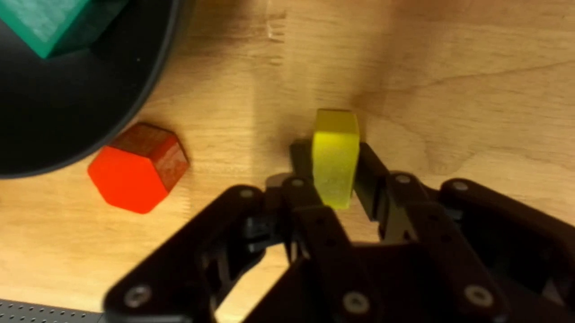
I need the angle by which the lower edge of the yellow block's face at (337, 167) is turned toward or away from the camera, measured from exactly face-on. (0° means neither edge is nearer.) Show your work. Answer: Normal (right, down, forward): [-0.07, 0.37, -0.93]
Result: 23 deg away
